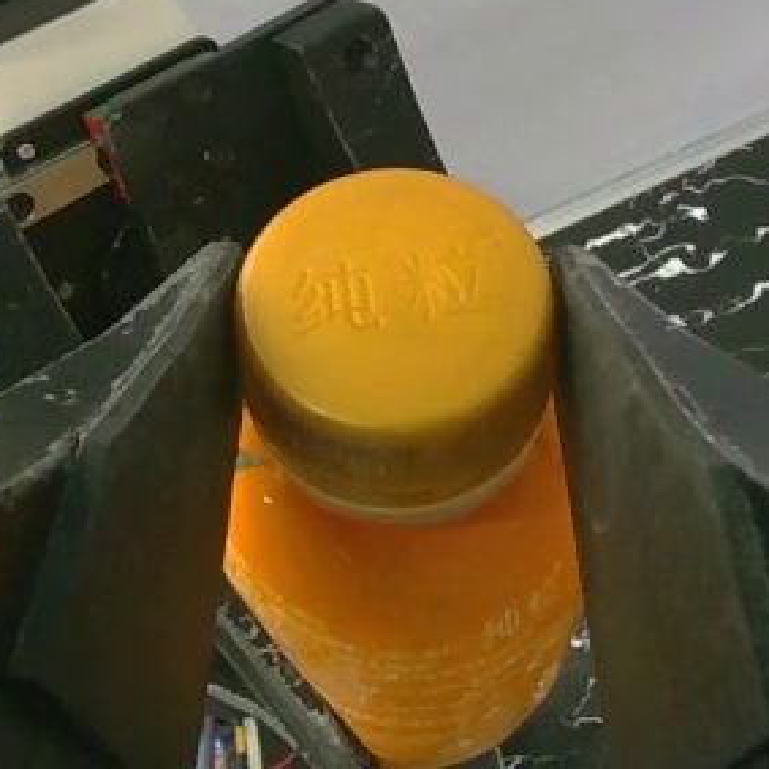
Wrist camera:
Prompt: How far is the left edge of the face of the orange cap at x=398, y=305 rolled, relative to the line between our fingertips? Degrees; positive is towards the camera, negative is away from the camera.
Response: 2

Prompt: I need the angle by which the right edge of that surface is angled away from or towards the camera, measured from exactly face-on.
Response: 1 degree away

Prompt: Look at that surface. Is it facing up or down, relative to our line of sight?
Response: Up

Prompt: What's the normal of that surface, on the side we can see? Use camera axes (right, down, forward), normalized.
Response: x=0.01, y=-0.46, z=-0.89

